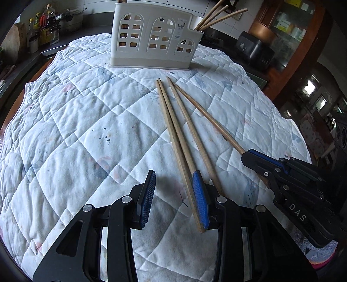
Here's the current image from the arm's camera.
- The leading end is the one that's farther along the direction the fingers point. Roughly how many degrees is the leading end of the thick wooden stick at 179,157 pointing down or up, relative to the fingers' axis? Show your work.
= Ends: upper 156,80; lower 202,232
Axis, lower to upper (right, down, forward): (-0.25, -0.84, 0.48)
Fingers: (0.00, -0.27, 0.96)
Result: up by 45 deg
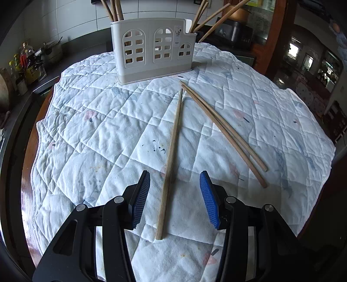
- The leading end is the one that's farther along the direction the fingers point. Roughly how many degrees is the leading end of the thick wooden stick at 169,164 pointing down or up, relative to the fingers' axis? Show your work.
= Ends: upper 181,88; lower 158,239
Axis, lower to upper (right, down, forward): (0.13, -0.81, 0.57)
Fingers: (0.00, -0.27, 0.96)
Result: up by 39 deg
